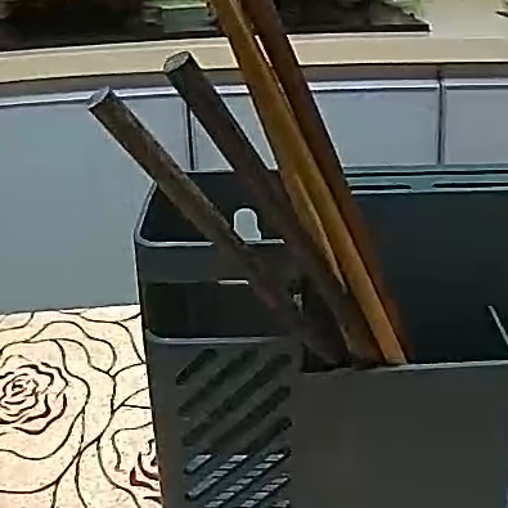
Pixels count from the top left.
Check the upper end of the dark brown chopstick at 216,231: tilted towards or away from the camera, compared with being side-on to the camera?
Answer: towards
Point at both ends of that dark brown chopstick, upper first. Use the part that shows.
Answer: 97,95 and 335,368
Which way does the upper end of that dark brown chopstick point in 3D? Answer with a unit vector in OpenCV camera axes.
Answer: (-0.51, -0.59, -0.62)
